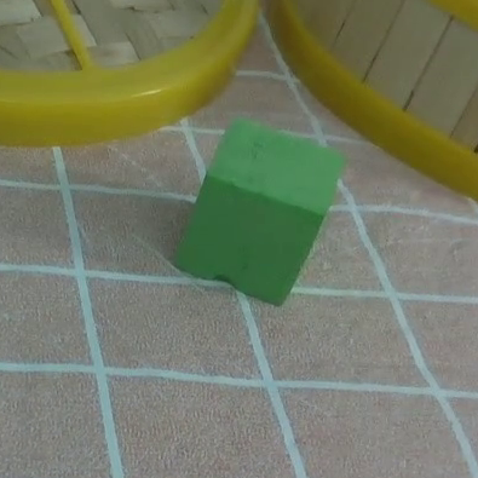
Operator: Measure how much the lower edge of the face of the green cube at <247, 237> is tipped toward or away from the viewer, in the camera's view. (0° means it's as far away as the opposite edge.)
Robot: 33° away from the viewer.
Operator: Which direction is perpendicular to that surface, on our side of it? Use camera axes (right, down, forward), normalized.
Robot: (-0.17, 0.53, -0.83)
